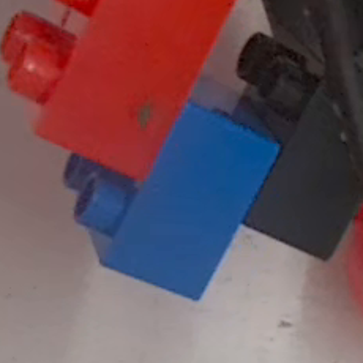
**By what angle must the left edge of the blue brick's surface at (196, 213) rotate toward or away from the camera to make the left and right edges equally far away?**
turn it away from the camera by 6 degrees

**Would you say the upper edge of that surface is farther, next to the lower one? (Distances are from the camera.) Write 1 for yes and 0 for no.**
0

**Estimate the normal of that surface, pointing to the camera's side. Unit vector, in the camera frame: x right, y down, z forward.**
(0.07, 0.46, -0.89)

